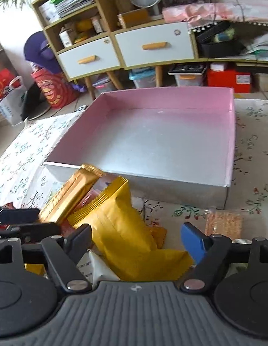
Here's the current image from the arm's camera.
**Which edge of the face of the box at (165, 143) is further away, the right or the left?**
the left edge

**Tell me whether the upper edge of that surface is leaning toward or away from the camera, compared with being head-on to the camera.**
away from the camera

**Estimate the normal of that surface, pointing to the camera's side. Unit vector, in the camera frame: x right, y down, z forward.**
x=-0.28, y=-0.62, z=-0.73

